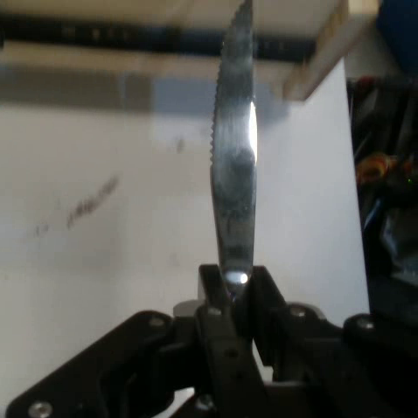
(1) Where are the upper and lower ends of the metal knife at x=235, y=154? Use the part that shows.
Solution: x=239, y=0 and x=232, y=297
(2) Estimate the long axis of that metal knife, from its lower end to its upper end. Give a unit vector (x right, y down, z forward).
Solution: x=0.02, y=-1.00, z=-0.06
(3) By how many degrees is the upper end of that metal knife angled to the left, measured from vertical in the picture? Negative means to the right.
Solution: -1
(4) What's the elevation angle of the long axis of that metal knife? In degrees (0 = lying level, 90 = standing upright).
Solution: 21°
